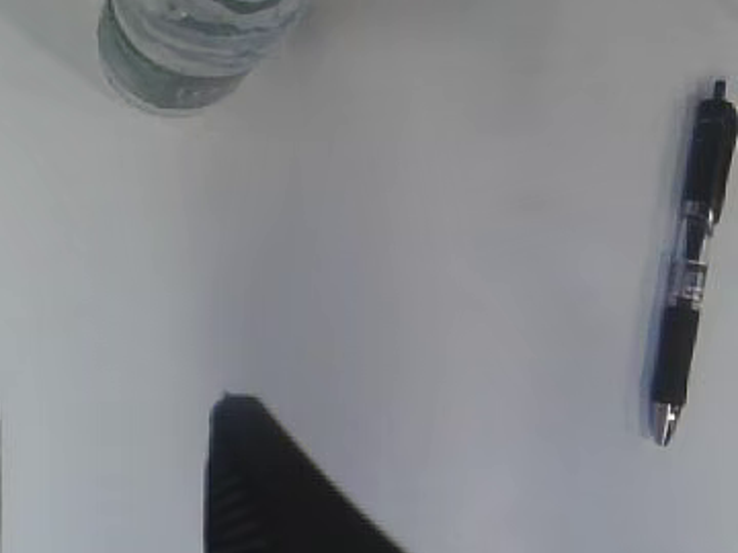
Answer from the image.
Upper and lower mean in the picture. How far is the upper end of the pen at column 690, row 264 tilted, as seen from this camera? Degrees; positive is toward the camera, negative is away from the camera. -8
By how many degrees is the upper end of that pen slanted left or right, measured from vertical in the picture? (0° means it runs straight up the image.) 10° right
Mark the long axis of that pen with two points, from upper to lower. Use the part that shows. column 723, row 80 and column 657, row 444
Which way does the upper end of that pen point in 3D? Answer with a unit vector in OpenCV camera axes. x=0.20, y=-0.98, z=0.07
